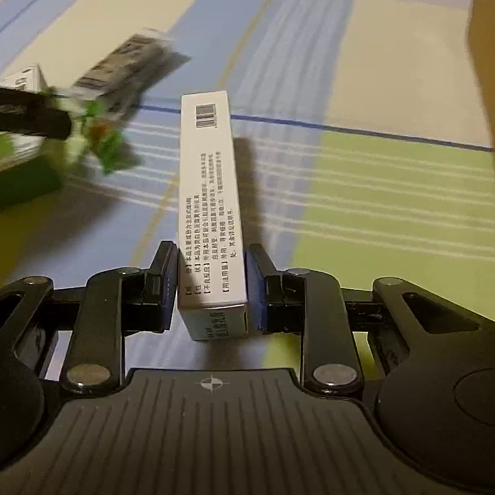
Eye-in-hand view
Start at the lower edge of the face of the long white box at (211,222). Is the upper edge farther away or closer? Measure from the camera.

Farther away

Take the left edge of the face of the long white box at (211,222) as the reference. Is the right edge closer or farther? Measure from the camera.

Closer

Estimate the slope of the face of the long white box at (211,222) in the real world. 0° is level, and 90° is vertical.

3 deg

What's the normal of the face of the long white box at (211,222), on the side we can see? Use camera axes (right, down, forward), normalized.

(-0.08, -0.53, -0.85)

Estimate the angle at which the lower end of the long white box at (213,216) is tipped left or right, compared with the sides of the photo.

0 deg

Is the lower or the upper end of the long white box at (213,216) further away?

The upper end

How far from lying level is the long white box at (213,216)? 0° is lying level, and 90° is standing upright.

4 deg

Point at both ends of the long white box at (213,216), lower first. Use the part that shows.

(213,340) and (212,91)

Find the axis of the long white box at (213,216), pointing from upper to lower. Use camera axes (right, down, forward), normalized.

(0.05, 0.84, -0.53)

